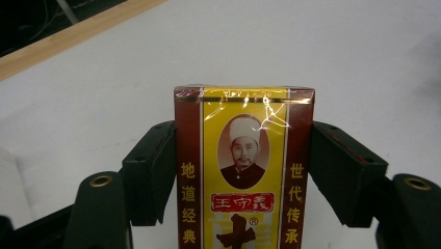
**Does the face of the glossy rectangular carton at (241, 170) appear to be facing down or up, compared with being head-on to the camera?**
down

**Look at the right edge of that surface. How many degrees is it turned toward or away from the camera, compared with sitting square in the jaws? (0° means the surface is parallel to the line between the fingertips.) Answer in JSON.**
{"direction": "none", "degrees": 0}

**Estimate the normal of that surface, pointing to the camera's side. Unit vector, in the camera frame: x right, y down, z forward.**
x=0.00, y=0.14, z=-0.99

